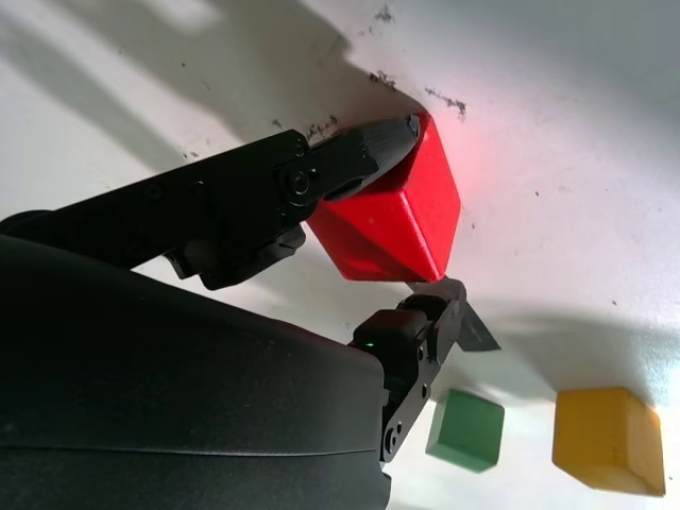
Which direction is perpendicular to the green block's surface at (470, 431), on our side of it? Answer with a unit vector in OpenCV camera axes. (0.27, -0.40, -0.87)
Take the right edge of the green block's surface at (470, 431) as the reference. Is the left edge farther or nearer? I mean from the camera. Nearer
